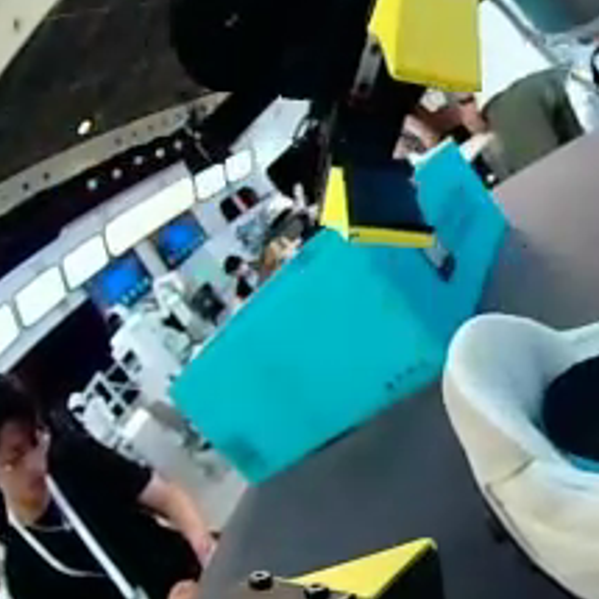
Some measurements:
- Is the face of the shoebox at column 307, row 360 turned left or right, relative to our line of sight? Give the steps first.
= Normal (right, down, forward): (-0.39, 0.47, -0.80)
Result: left
